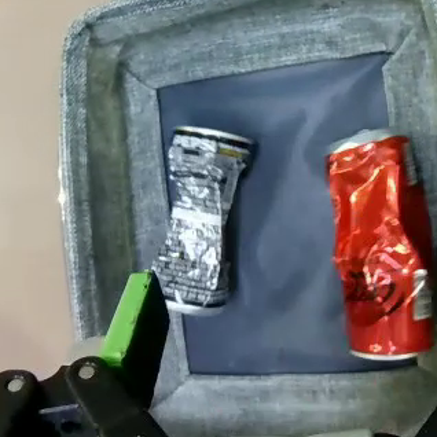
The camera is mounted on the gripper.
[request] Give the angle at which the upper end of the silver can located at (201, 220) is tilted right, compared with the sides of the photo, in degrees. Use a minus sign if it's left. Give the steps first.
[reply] Ends: upper (214, 128); lower (188, 313)
Result: 8
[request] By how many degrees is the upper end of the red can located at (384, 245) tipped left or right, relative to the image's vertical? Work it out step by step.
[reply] Ends: upper (369, 131); lower (394, 359)
Result: left by 6 deg
